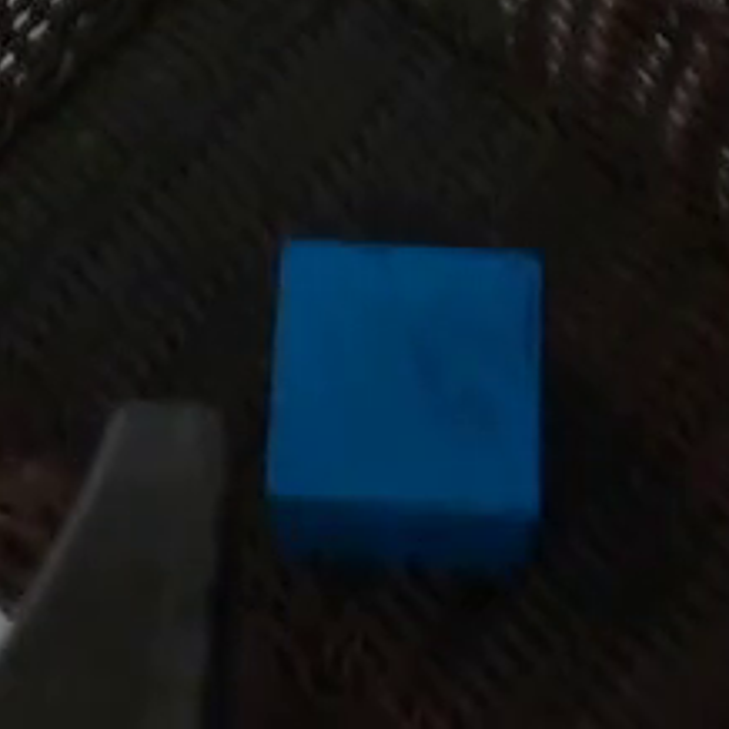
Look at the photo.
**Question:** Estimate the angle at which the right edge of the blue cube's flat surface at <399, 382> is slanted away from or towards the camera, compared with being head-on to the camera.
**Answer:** away by 1°

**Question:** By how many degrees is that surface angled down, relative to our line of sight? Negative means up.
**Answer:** -17

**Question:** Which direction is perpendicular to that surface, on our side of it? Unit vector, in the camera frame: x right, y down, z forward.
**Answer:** [0.00, -0.29, -0.96]

